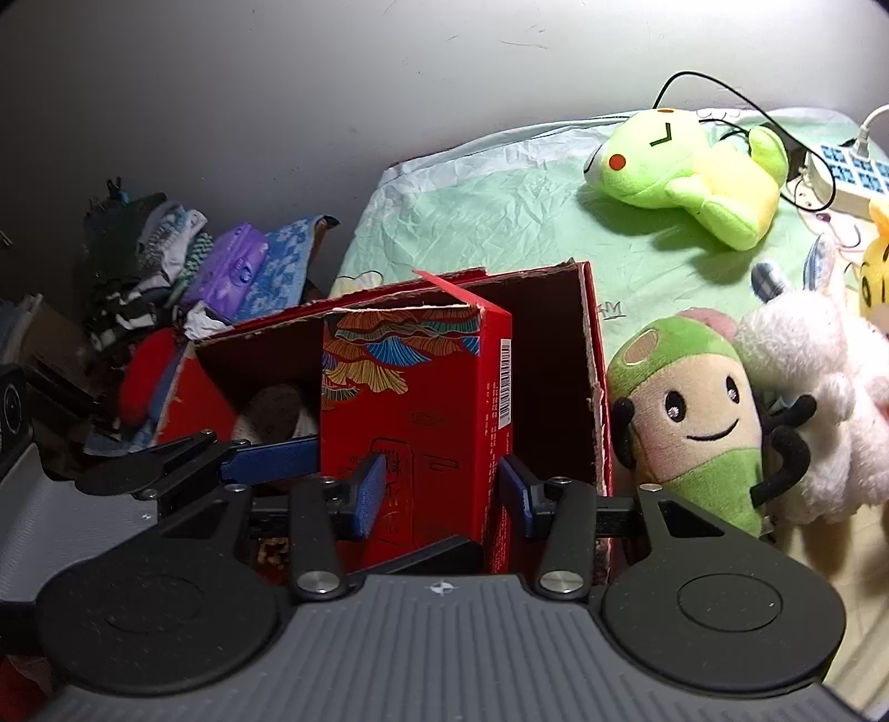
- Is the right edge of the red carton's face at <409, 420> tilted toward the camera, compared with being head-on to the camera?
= yes
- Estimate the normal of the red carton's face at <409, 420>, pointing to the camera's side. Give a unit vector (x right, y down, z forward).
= [-0.53, -0.02, -0.85]
